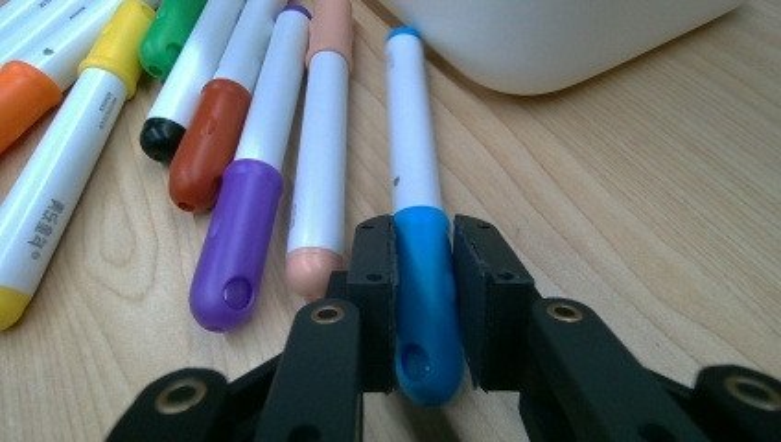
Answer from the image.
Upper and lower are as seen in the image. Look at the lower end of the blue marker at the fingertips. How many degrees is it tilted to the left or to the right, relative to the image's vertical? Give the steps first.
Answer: Ends: lower 437,404; upper 402,28
Result: right by 5 degrees
